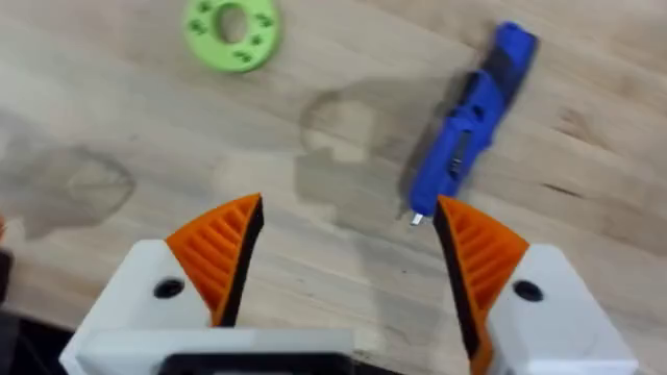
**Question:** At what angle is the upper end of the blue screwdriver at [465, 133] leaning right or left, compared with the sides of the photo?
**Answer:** 31° right

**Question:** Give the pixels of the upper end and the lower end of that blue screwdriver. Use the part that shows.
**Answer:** [527, 29] and [410, 223]

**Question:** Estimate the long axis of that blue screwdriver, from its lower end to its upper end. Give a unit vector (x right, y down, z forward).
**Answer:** [0.48, -0.86, -0.16]

